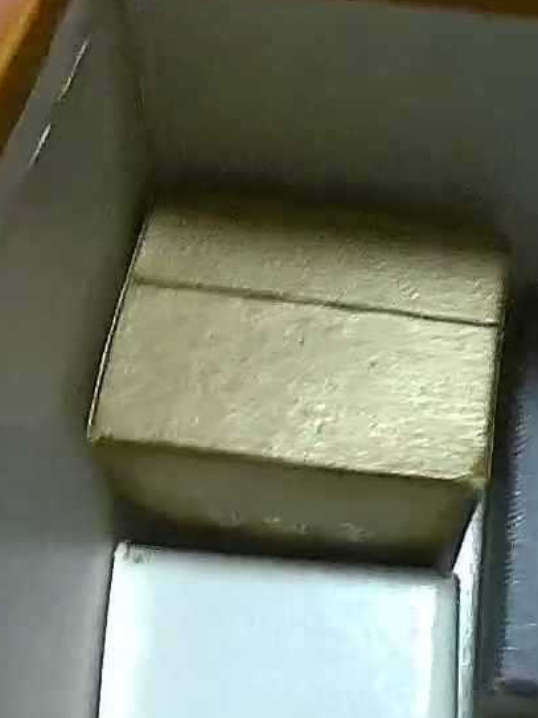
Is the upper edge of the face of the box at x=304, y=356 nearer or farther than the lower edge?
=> farther
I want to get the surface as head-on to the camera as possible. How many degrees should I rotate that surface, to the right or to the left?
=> 0°
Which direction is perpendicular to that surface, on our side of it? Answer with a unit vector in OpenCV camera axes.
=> (-0.04, -0.37, -0.93)
